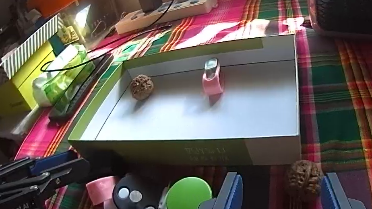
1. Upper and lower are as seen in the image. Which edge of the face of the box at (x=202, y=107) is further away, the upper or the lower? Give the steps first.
Normal (right, down, forward): [-0.37, -0.70, -0.61]
Result: Upper.
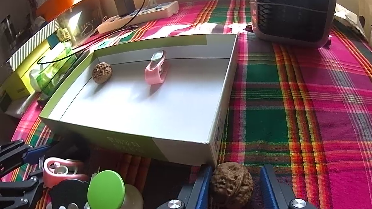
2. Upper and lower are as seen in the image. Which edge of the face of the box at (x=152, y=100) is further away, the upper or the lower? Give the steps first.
Normal (right, down, forward): [-0.24, -0.67, -0.70]
Result: Upper.
